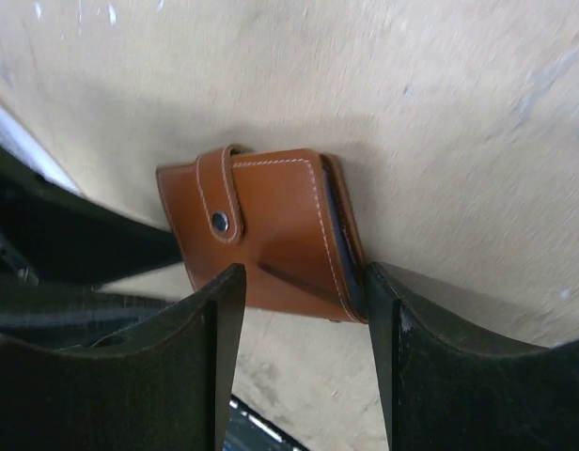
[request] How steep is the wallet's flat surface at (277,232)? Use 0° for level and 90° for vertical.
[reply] 2 degrees
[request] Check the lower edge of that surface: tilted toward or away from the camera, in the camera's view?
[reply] Away from the camera
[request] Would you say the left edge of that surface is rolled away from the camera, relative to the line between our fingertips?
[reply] Yep
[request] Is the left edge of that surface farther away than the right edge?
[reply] Yep
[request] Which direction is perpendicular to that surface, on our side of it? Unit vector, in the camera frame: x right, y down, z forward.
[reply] x=-0.59, y=0.42, z=-0.69
